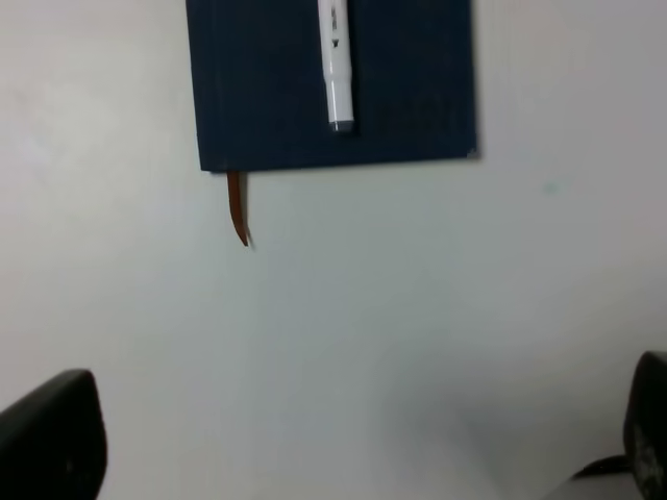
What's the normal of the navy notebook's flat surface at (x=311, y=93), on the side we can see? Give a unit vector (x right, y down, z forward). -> x=0.01, y=0.05, z=-1.00
